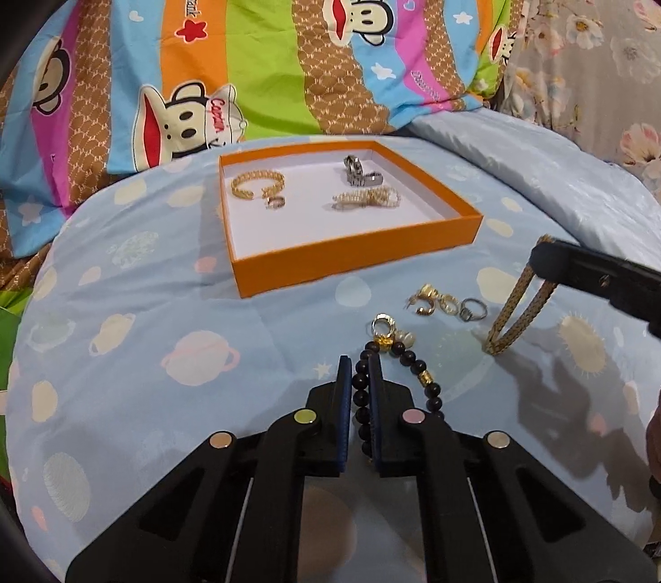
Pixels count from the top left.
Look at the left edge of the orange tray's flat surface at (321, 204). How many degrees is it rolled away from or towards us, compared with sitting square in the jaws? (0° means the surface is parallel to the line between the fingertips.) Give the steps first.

Normal (right, down, forward): [0.05, -0.65, -0.75]
Line between the fingertips: [1.00, 0.01, -0.09]
Result: 6 degrees towards

